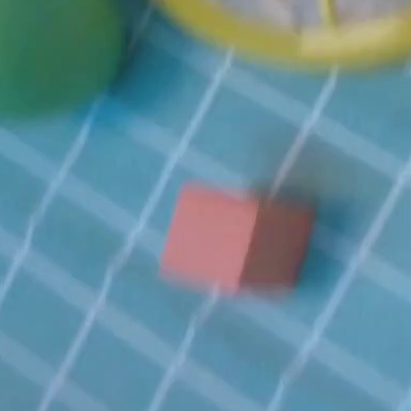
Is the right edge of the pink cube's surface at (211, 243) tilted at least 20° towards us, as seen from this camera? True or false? true
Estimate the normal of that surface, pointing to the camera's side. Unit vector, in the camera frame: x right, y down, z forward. x=-0.70, y=-0.09, z=-0.71
